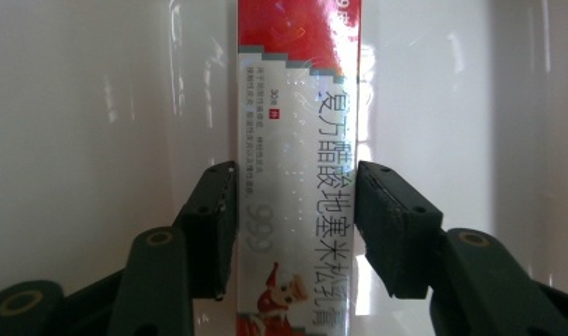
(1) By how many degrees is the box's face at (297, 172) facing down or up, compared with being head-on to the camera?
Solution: down by 2 degrees
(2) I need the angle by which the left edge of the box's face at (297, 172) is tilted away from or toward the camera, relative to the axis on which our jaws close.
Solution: away by 4 degrees
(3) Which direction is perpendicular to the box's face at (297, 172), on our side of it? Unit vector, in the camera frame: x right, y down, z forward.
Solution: x=-0.02, y=0.03, z=-1.00
